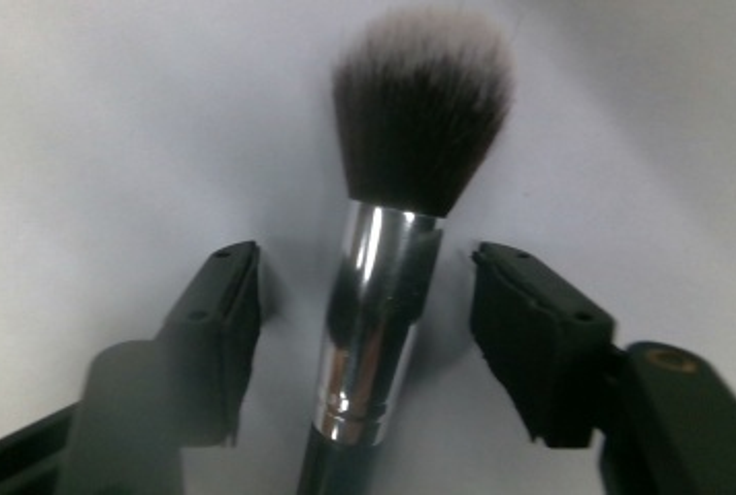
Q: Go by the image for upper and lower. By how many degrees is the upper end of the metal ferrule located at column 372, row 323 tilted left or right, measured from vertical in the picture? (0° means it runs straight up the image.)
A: Right by 13°.
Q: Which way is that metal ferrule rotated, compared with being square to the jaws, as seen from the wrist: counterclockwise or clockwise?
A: Clockwise.
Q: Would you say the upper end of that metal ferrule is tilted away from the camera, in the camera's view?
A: No.
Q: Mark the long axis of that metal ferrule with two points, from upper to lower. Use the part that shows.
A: column 399, row 210 and column 343, row 444
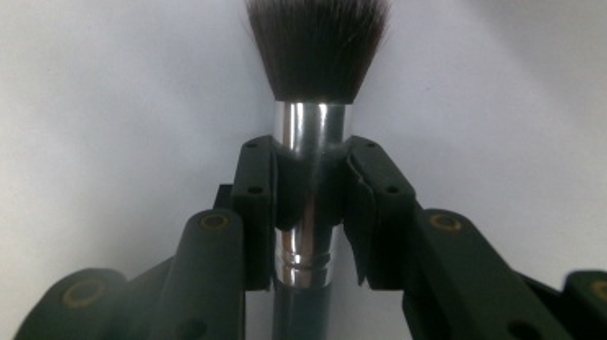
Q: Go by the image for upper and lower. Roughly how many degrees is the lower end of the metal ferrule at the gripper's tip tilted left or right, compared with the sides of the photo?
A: Left by 3°.
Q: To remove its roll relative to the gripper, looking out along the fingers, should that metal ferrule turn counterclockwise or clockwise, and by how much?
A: Turn it counterclockwise by 1°.
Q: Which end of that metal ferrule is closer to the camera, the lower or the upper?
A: Upper.
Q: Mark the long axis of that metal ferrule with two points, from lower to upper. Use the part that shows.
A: column 303, row 288 and column 313, row 103
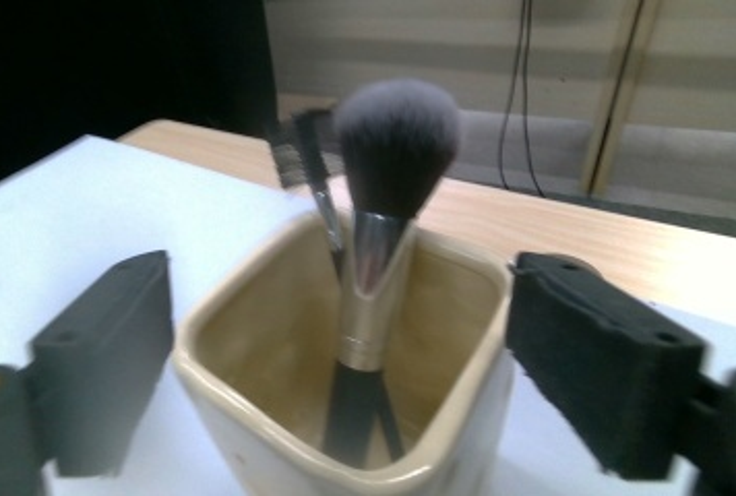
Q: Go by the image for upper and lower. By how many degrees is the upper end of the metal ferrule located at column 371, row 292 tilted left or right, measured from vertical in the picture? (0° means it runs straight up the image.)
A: Right by 11°.
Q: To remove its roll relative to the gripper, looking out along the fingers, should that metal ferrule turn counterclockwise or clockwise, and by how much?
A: Turn it counterclockwise by 8°.
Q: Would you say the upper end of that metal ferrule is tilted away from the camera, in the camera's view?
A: No.
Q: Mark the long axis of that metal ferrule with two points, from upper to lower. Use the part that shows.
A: column 387, row 216 and column 356, row 369
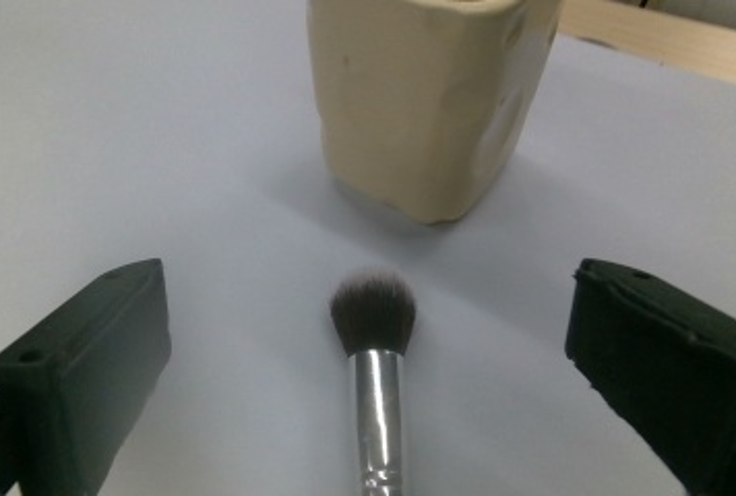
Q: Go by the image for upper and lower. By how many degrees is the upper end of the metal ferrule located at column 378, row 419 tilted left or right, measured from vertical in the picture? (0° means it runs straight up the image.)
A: Left by 3°.
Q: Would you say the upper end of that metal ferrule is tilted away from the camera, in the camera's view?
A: Yes.
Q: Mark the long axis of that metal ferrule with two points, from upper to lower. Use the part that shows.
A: column 374, row 350 and column 383, row 495
